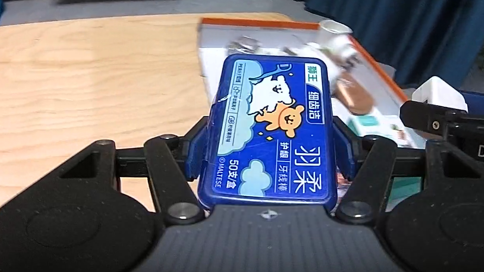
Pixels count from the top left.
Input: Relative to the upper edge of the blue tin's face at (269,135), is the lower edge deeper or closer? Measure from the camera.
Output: Closer
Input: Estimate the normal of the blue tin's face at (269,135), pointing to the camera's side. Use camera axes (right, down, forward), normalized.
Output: [-0.06, -0.50, -0.86]
